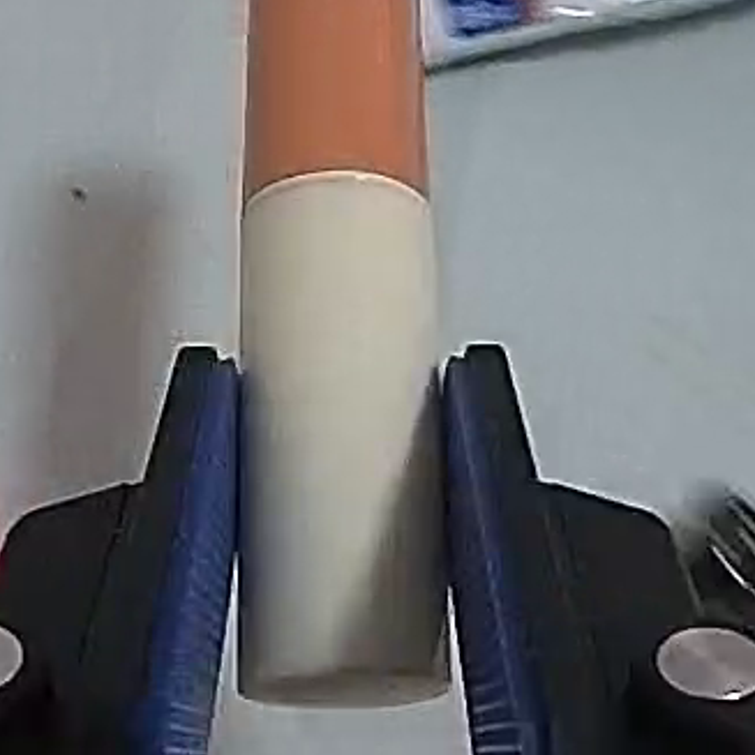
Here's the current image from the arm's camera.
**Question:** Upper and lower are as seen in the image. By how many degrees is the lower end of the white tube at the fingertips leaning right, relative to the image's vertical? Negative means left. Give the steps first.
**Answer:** Ends: lower (347, 703); upper (335, 171)
Result: 1

